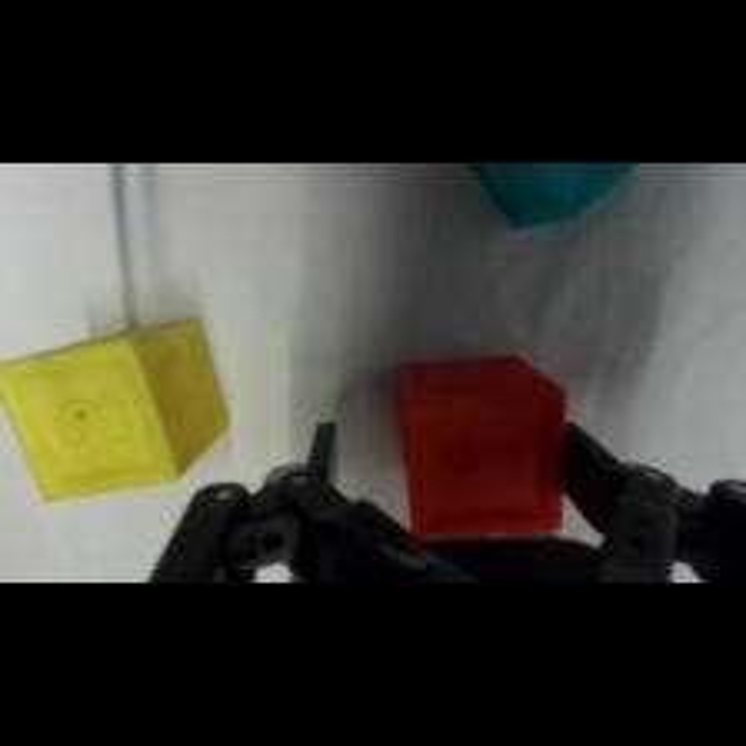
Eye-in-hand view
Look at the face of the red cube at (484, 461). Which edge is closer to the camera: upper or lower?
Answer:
upper
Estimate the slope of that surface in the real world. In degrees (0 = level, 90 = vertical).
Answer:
2°
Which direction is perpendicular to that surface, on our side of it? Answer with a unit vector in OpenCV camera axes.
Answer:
[-0.04, 0.22, -0.98]
